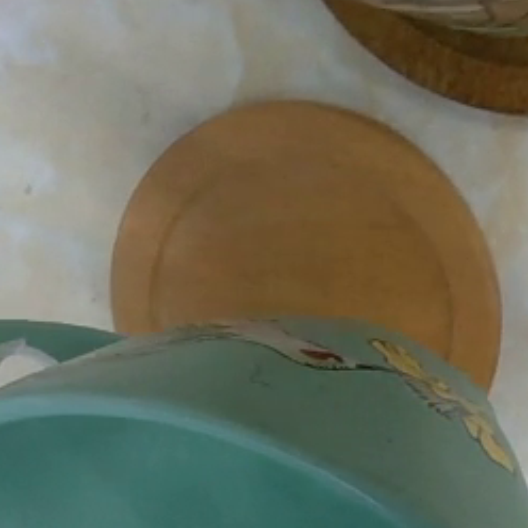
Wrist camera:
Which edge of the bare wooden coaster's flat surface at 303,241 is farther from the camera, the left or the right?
left
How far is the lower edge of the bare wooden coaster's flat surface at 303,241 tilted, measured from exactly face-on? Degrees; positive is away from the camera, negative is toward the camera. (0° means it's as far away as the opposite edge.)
5
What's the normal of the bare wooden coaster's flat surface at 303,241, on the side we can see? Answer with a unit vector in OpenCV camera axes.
x=-0.39, y=0.10, z=-0.91
